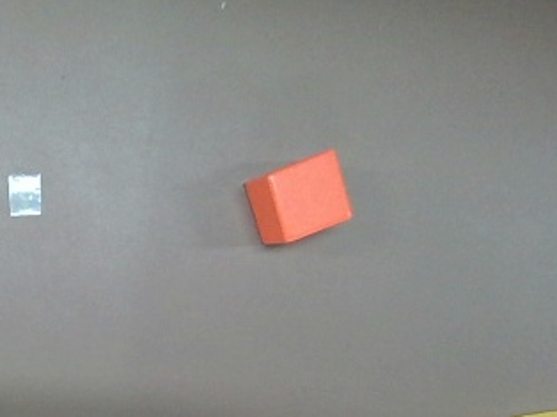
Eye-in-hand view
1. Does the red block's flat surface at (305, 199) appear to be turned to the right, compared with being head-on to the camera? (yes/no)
yes
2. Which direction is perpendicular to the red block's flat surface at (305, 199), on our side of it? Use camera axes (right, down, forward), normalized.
x=0.41, y=0.02, z=-0.91
